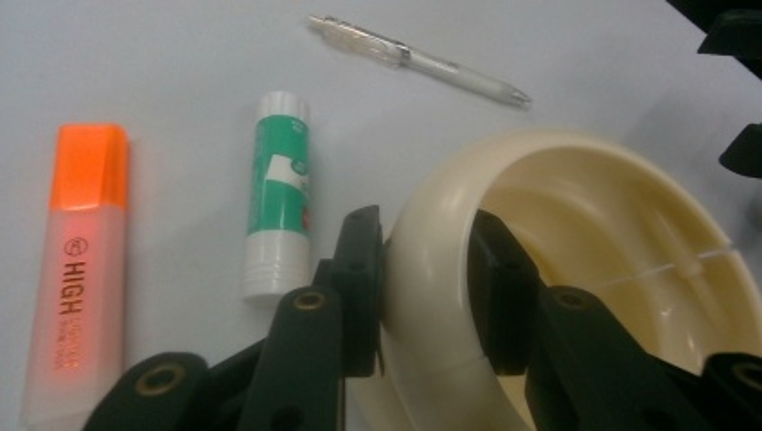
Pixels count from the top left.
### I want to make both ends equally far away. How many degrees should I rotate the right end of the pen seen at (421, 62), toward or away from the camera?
Turn it toward the camera by 8°.

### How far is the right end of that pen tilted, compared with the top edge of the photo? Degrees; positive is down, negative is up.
20

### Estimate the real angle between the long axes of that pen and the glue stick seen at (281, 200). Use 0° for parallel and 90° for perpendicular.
76°.

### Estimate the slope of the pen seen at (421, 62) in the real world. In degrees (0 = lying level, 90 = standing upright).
0°.

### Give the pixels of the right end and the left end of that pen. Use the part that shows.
(531, 102) and (308, 22)

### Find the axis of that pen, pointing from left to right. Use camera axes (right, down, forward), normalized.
x=0.95, y=0.28, z=0.14

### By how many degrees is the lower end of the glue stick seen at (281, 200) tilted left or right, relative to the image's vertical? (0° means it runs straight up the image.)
Left by 3°.

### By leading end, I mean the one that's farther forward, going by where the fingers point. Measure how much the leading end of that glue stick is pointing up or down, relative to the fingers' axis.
Up by 49°.

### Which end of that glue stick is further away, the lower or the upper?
Upper.

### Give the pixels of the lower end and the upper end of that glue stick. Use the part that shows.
(275, 306) and (287, 92)

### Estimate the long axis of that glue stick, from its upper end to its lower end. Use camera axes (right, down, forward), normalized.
x=0.05, y=0.92, z=-0.40

